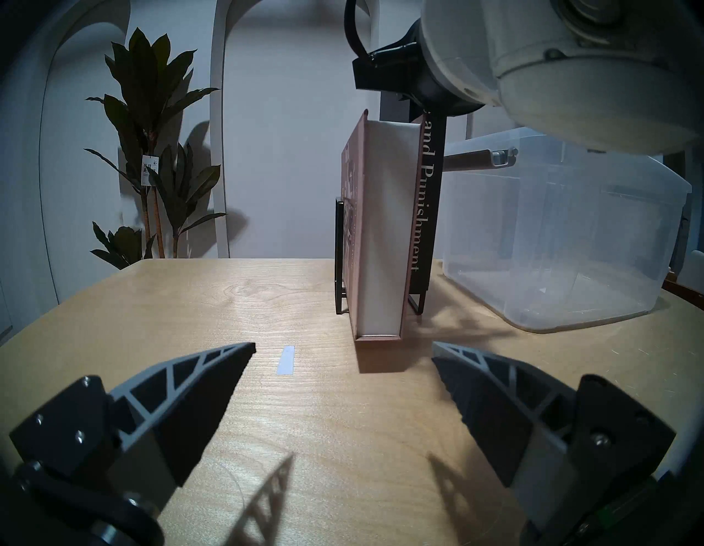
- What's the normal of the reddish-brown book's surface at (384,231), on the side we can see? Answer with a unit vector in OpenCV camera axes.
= [0.08, 0.31, -0.95]
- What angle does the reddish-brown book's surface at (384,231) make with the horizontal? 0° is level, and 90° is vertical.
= 89°
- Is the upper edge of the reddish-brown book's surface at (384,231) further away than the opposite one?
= no
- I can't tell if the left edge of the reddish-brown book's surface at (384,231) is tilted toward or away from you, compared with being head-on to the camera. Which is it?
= toward
